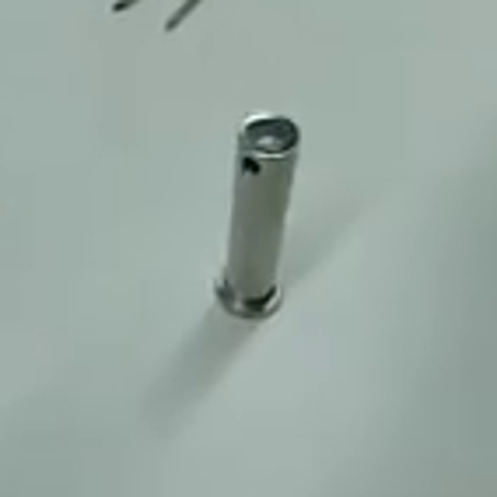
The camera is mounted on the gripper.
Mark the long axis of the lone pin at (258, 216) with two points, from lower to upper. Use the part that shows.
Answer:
(245, 317) and (273, 115)
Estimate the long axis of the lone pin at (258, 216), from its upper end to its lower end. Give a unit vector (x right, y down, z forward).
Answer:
x=-0.08, y=0.61, z=0.79
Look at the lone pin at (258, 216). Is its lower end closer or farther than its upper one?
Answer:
Farther
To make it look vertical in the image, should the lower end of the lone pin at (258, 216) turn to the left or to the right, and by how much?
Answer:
Turn it 8° right
